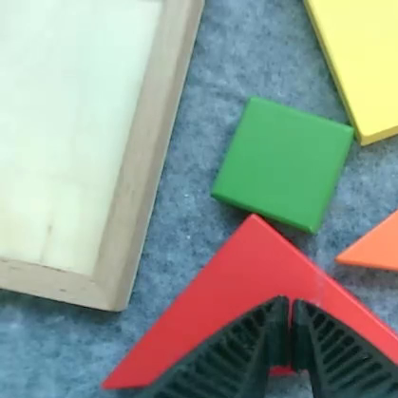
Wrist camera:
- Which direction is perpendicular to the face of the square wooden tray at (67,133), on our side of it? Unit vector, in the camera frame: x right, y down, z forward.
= x=-0.27, y=-0.20, z=-0.94
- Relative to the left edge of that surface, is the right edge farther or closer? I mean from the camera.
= closer
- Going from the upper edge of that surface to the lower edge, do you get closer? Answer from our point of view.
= yes
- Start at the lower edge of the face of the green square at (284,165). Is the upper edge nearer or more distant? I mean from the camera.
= more distant
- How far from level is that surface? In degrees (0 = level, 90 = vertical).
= 3°
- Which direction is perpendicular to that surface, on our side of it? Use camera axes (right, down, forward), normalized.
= x=-0.30, y=-0.21, z=-0.93
